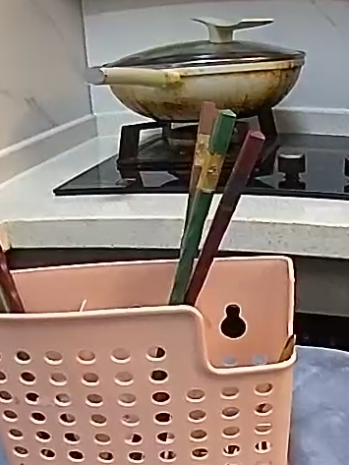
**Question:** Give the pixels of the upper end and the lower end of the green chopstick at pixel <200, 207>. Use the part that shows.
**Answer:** <228, 110> and <174, 305>

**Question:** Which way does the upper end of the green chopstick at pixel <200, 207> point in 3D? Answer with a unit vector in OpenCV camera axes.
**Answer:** x=0.22, y=-0.89, z=-0.40

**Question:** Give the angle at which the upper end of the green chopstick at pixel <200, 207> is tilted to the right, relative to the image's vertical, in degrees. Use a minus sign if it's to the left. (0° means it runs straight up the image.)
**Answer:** 15

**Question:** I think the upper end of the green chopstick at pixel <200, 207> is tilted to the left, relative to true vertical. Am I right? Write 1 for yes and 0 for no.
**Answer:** 0

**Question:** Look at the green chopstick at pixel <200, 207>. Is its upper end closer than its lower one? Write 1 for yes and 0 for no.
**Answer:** 1

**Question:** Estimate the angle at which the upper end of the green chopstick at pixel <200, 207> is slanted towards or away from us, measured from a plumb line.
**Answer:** towards us by 4°

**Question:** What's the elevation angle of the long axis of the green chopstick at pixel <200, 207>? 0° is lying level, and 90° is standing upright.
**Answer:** 73°

